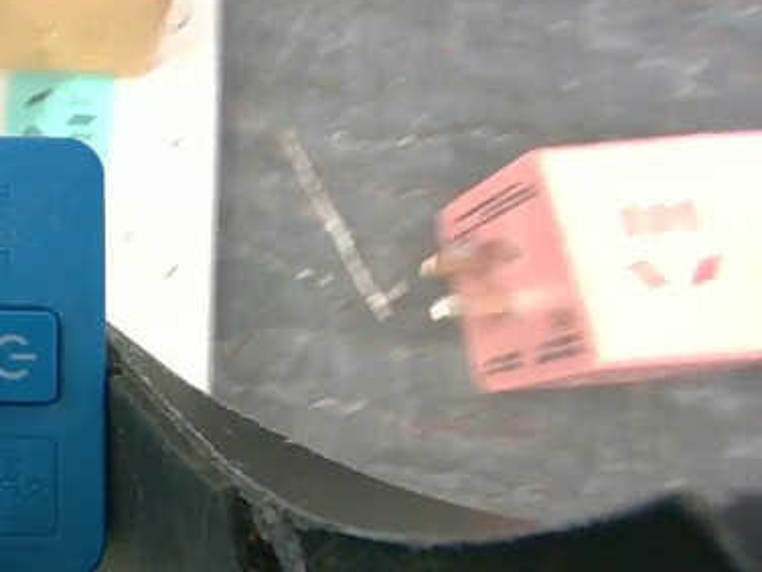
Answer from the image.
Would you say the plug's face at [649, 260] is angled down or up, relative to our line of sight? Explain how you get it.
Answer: Normal (right, down, forward): [0.34, -0.25, -0.91]
Result: Up.
